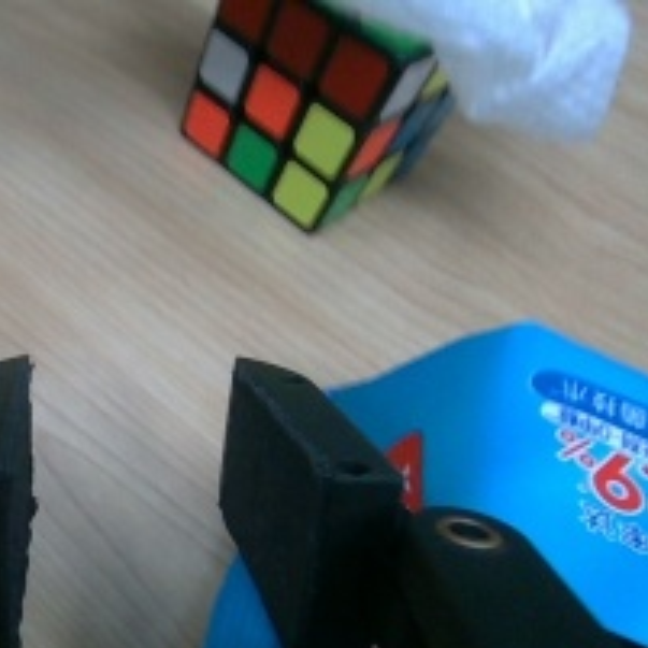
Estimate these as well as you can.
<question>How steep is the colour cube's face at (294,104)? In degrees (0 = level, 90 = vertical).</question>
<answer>86 degrees</answer>
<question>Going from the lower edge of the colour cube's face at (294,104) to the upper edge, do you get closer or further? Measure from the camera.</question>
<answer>Closer</answer>
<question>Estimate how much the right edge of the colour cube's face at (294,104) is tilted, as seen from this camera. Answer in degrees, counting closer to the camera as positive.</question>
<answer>33</answer>
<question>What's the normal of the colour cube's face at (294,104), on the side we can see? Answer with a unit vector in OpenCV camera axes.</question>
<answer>x=-0.51, y=0.41, z=-0.76</answer>
